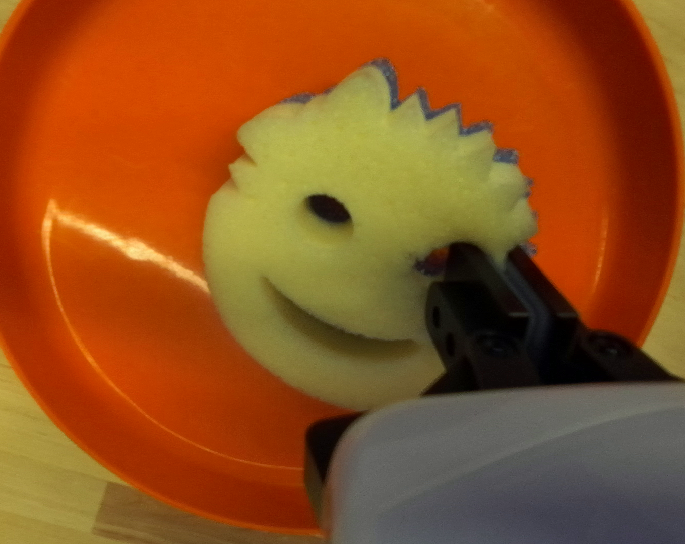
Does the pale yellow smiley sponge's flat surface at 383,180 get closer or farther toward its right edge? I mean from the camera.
closer
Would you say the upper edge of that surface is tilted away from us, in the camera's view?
no
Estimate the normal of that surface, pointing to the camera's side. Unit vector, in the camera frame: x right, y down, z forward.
x=-0.21, y=0.49, z=-0.84
